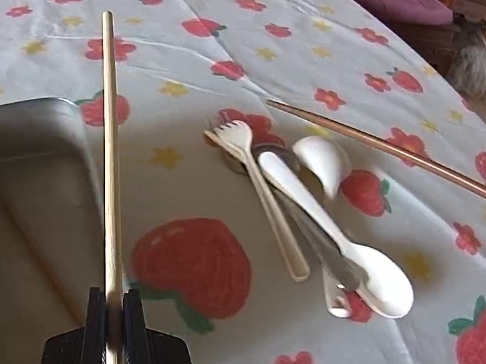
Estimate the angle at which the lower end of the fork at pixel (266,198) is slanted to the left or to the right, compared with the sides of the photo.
To the right by 25 degrees

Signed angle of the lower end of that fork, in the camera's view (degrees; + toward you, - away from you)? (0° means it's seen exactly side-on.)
14

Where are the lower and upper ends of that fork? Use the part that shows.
(303,281) and (225,117)

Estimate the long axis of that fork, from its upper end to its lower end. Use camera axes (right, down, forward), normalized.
[0.42, 0.86, -0.28]

